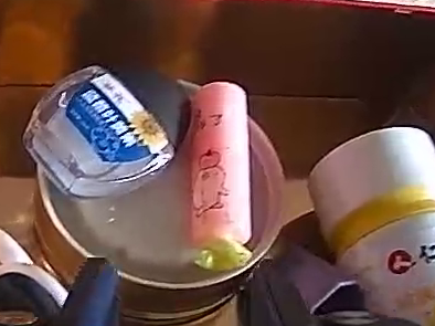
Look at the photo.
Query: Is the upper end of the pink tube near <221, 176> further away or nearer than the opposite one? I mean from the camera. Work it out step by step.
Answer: Ends: upper <219, 82>; lower <222, 270>
Axis, lower to upper (right, down, forward): (-0.01, -0.87, 0.49)
Result: Further away
